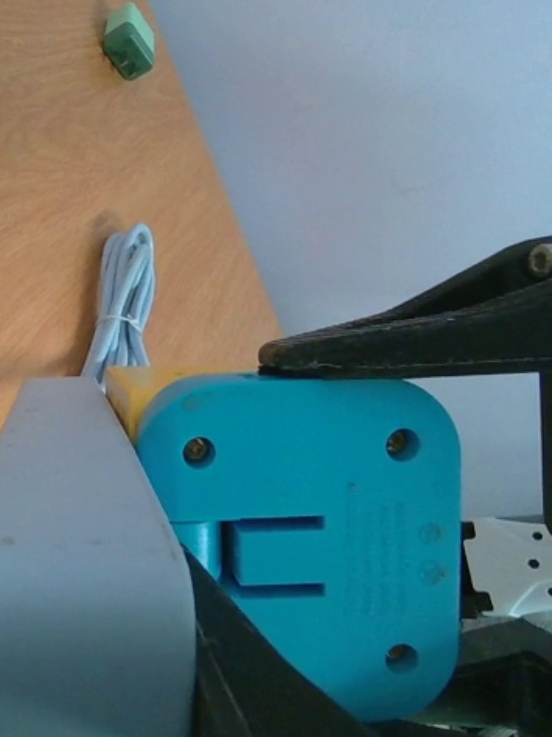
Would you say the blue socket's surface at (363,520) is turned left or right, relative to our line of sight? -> Right
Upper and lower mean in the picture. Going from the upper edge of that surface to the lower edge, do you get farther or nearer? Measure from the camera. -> Farther
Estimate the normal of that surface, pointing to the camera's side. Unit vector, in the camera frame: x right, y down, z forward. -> (0.32, 0.09, -0.94)
